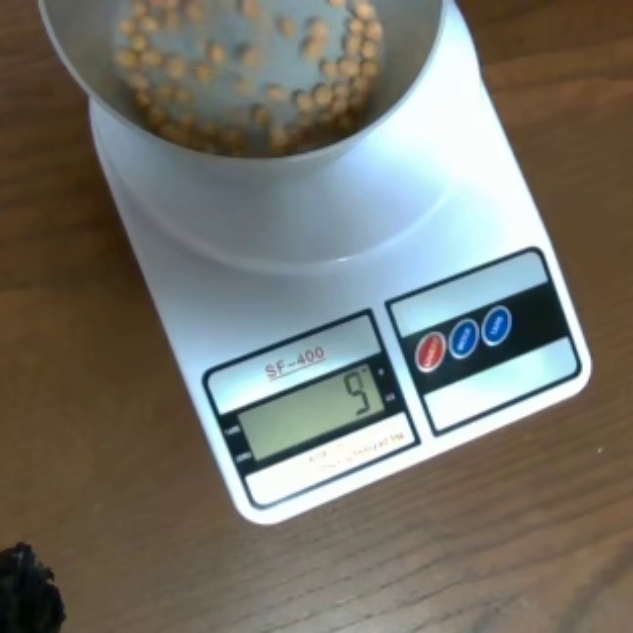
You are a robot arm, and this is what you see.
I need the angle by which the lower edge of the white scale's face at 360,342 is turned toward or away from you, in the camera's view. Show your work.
Normal (right, down, forward): x=0.10, y=-0.08, z=-0.99
Result: 2° toward.
